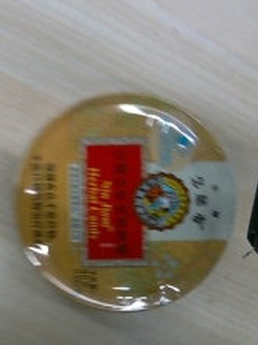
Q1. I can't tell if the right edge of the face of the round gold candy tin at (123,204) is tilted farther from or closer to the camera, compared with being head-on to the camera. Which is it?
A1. Farther

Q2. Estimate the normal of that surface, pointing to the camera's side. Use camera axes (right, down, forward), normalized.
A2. [0.20, 0.06, -0.98]

